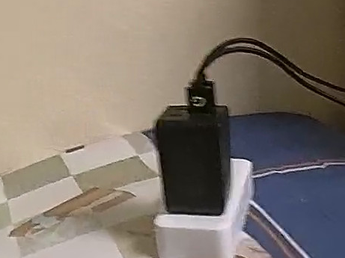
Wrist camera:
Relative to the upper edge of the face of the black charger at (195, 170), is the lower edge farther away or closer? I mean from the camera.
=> farther away
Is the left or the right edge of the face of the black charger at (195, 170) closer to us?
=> the right edge
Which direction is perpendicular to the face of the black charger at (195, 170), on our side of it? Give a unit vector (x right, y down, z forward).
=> x=-0.17, y=0.33, z=-0.93
